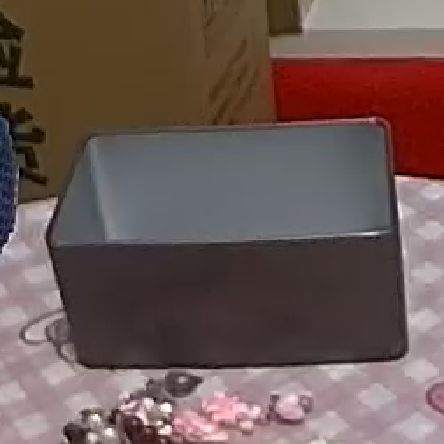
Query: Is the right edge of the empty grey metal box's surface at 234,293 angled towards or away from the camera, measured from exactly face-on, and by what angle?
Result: towards by 5°
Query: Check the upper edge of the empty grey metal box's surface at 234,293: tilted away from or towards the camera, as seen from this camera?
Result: towards
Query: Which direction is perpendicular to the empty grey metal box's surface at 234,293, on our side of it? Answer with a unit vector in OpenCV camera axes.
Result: [-0.08, 0.56, -0.83]
